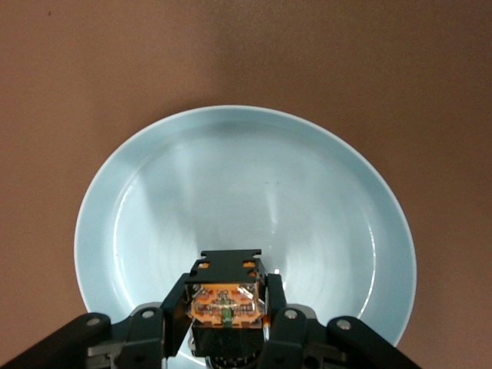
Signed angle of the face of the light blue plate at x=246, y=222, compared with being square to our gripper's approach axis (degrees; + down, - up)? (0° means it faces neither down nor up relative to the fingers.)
9

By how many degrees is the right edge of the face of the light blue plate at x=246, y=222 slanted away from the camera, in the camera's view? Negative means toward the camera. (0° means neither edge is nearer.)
-7

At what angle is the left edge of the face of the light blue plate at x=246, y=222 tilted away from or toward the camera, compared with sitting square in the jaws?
7° away.

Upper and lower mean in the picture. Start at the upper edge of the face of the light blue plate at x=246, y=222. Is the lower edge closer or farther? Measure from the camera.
Farther.

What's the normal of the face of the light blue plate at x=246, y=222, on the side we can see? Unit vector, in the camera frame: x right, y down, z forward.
[-0.12, 0.24, -0.96]

